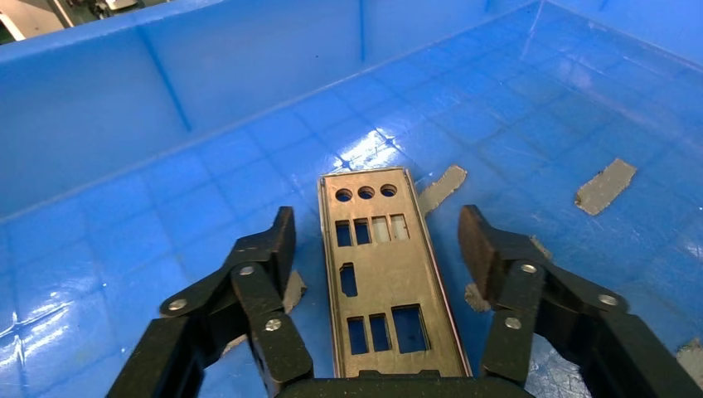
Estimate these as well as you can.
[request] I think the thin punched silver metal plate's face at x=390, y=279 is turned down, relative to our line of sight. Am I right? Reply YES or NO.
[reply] NO
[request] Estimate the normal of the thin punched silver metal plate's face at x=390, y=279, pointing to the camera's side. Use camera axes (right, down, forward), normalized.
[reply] [-0.04, -0.61, -0.79]
